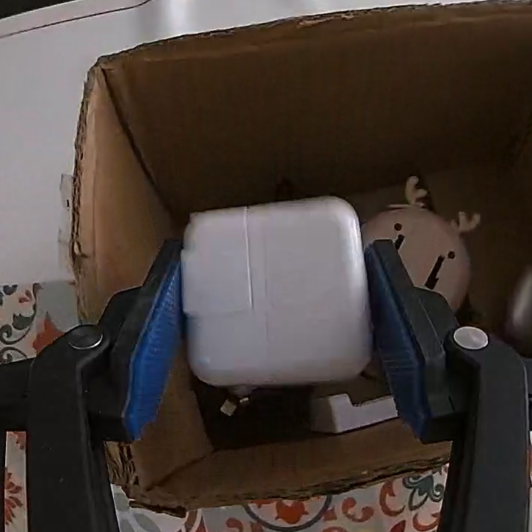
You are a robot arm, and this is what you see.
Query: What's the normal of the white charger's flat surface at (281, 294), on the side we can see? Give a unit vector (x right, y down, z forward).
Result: x=-0.10, y=-0.27, z=-0.96
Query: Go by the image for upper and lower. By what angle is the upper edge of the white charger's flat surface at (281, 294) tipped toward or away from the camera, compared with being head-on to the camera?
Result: 12° away from the camera
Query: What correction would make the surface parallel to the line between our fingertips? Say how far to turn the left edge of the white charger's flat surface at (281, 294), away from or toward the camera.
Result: turn it 5° toward the camera
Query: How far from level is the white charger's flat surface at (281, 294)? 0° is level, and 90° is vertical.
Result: 5°
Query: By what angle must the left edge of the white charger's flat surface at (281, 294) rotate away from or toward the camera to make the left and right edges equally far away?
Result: turn it 4° toward the camera
